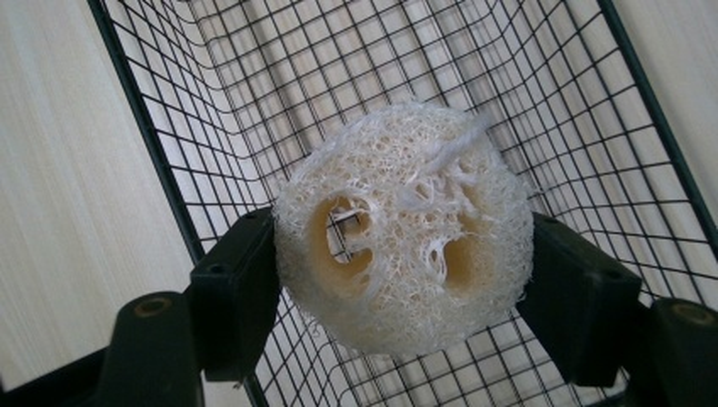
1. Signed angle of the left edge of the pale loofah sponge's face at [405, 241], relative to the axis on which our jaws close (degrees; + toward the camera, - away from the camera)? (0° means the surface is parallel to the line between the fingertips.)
-3
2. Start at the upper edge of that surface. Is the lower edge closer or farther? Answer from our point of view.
farther
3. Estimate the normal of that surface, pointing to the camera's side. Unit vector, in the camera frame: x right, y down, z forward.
(-0.04, 0.15, -0.99)
